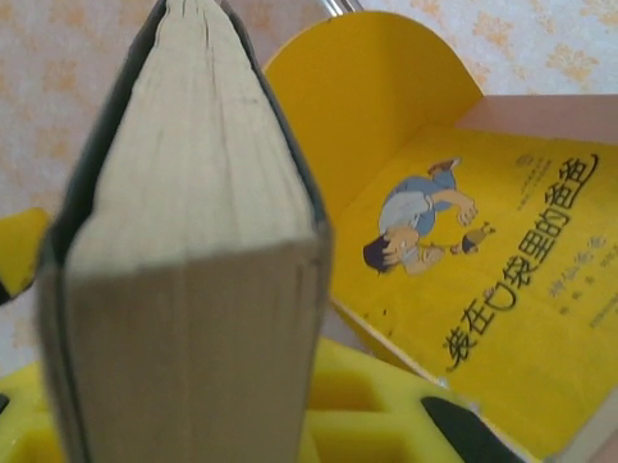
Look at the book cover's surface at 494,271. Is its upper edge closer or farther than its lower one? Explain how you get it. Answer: Normal (right, down, forward): (-0.60, -0.64, -0.48)
Result: Farther
